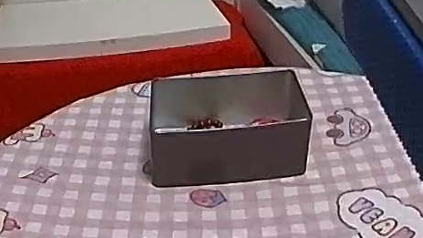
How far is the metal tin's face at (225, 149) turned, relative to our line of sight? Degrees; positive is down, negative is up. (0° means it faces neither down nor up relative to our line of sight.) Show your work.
Normal (right, down, forward): (0.10, 0.55, -0.83)
Result: 37

